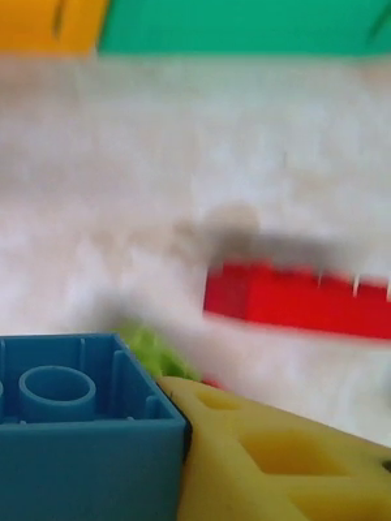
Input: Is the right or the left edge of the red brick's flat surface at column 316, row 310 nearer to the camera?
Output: The left edge.
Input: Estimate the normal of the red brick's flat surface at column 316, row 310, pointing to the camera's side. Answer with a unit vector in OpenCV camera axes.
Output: x=0.46, y=0.04, z=-0.89
